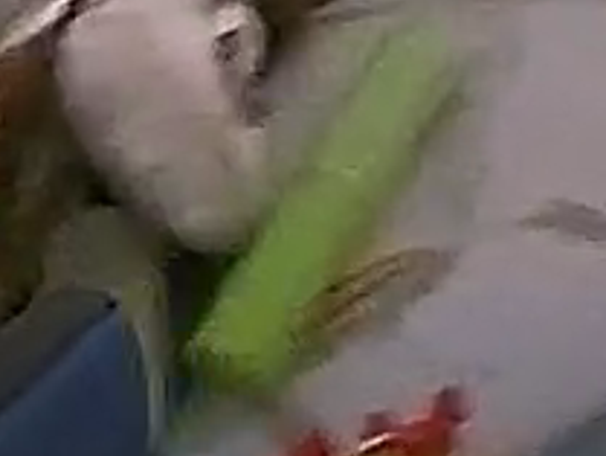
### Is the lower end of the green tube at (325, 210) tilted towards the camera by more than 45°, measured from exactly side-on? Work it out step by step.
Ends: lower (213, 388); upper (438, 31)
Axis, upper to lower (right, down, forward): (-0.46, 0.73, -0.51)
Result: No.

